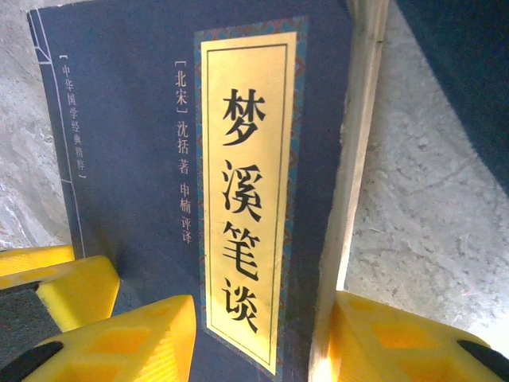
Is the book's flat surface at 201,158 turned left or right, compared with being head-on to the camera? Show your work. Normal (right, down, forward): x=-0.53, y=0.24, z=-0.81
Result: Left
